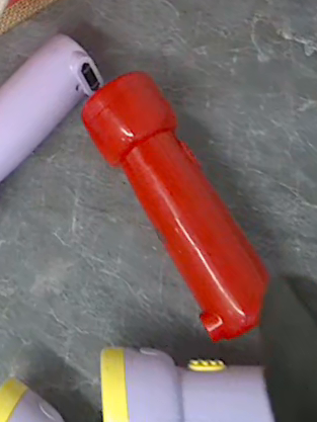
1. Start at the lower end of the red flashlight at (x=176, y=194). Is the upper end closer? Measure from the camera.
no
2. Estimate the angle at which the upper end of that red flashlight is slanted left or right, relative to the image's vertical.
32° left
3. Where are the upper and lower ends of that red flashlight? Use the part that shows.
(x=107, y=82) and (x=256, y=325)
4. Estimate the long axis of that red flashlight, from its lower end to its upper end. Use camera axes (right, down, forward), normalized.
[-0.52, -0.85, 0.14]
